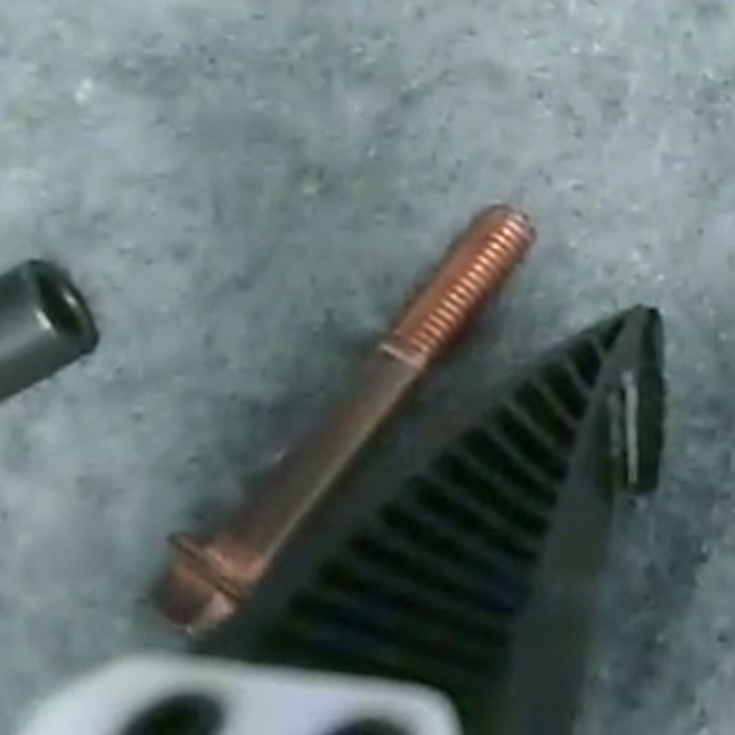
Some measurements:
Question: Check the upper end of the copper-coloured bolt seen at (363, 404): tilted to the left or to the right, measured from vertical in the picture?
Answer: Right

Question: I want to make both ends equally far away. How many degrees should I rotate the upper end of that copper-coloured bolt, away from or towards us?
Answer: Turn it towards us by 3 degrees

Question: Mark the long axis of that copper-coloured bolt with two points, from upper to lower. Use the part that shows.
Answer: (519, 212) and (180, 628)

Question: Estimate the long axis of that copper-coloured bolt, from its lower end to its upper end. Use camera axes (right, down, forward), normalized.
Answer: (0.62, -0.78, 0.08)

